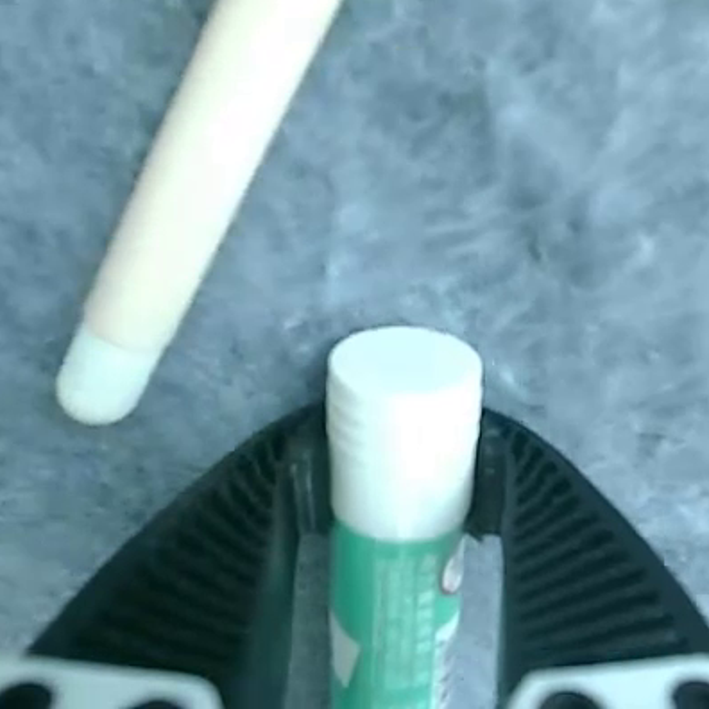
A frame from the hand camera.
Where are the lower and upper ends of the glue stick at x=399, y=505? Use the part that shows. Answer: x=394, y=708 and x=404, y=326
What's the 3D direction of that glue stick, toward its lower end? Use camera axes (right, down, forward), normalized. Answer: [0.00, 0.90, 0.44]
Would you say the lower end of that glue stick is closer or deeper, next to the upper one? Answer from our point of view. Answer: Deeper
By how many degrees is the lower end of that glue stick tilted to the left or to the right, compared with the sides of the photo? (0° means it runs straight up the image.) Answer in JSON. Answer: {"direction": "left", "degrees": 2}
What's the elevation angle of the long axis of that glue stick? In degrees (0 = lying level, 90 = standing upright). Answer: 2°
